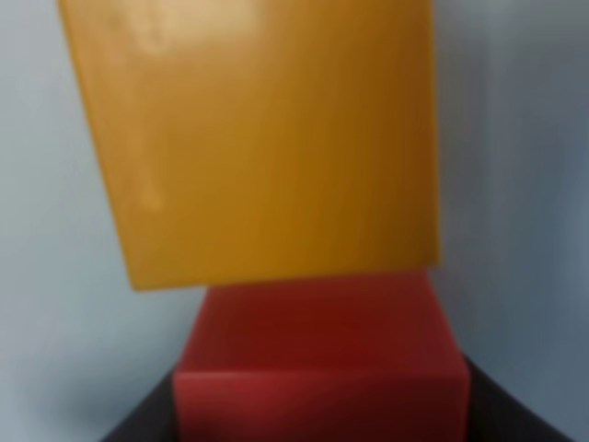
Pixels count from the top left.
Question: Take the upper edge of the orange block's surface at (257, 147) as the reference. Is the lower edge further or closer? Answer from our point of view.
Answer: Further

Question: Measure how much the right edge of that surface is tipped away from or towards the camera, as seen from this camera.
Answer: Towards by 4°

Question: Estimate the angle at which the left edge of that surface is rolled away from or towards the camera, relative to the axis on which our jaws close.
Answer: Away by 1°

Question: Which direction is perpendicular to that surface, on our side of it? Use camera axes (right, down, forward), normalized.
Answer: x=0.00, y=0.32, z=-0.95

